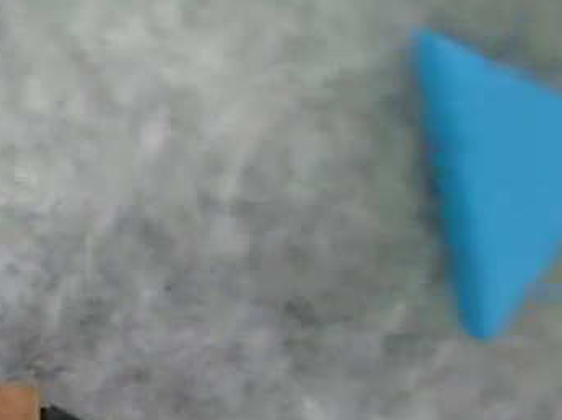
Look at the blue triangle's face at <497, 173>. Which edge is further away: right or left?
The right edge.

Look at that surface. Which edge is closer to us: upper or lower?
The upper edge.

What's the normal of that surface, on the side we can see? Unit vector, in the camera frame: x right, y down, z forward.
x=0.33, y=0.28, z=-0.90

